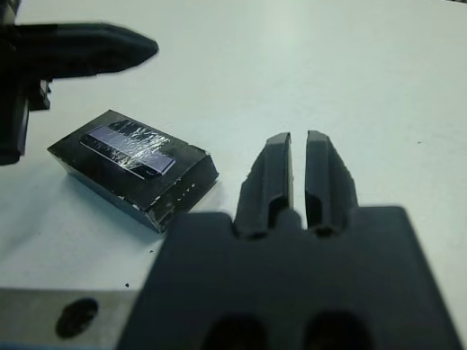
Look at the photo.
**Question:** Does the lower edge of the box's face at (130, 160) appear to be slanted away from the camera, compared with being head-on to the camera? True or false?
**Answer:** false

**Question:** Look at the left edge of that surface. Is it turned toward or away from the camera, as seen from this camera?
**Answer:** away

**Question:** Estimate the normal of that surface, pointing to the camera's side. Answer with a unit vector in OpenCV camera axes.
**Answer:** (-0.21, -0.61, -0.77)

